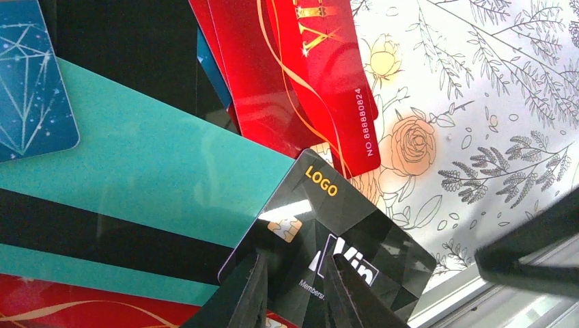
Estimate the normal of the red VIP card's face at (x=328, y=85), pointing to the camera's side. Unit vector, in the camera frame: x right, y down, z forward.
x=0.42, y=0.04, z=-0.91
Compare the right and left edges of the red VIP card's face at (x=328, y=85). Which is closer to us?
the left edge
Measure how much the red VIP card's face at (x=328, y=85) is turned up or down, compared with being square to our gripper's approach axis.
up by 22°
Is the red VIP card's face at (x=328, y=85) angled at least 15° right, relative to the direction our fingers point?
yes
